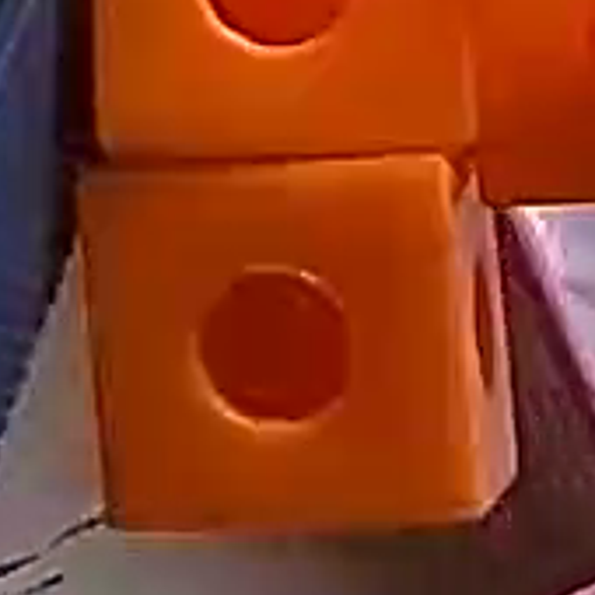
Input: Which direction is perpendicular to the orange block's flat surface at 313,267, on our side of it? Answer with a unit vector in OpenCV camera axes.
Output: (-0.11, 0.15, -0.98)
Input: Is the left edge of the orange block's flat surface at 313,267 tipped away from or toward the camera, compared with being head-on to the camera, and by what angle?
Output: away by 6 degrees
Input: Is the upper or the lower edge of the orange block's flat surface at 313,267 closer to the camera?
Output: upper
